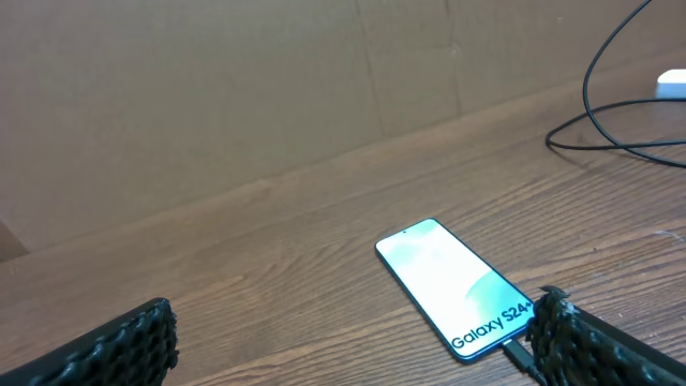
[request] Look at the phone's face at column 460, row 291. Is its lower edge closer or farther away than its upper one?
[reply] Closer.
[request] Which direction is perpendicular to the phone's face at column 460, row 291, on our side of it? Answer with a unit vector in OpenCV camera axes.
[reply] [-0.28, -0.83, -0.49]
